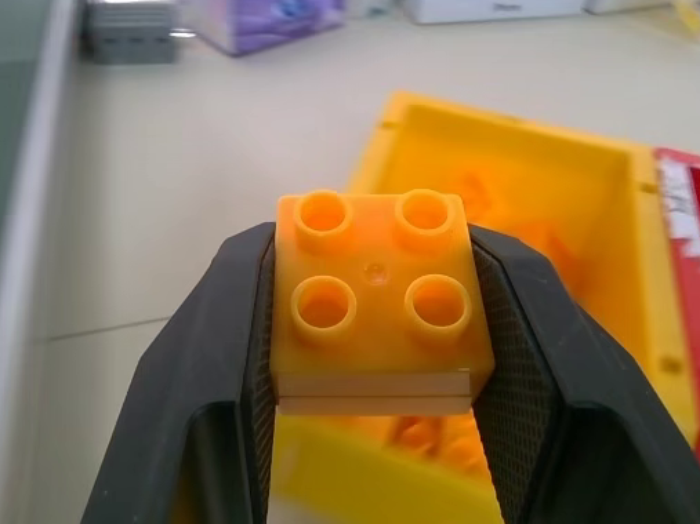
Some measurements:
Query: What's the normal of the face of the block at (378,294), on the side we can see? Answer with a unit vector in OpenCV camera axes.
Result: (-0.02, -0.51, -0.86)
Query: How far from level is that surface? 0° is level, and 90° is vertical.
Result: 14 degrees.
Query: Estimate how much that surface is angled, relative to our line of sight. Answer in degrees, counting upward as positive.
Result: 27
